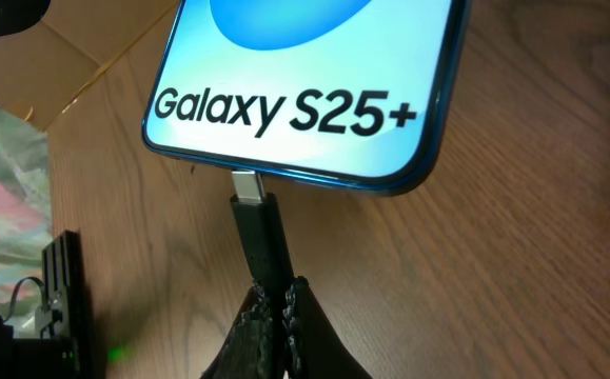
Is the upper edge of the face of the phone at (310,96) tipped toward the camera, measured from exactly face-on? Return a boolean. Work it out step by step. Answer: Normal (right, down, forward): [-0.37, -0.22, -0.90]
Result: False
